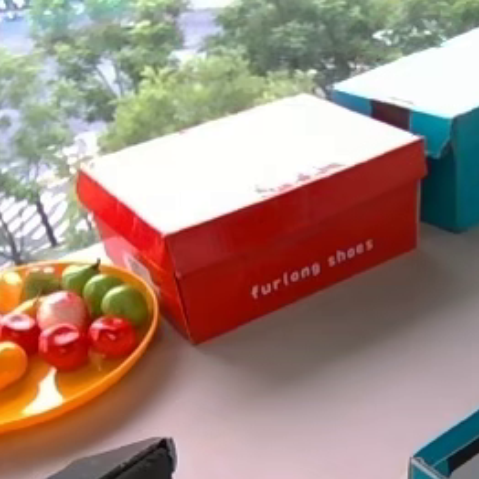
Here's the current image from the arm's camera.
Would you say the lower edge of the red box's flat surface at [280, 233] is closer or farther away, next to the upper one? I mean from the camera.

farther away

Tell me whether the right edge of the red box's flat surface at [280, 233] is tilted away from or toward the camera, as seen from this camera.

away from the camera

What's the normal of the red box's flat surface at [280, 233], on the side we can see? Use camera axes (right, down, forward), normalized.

(0.46, 0.37, -0.81)

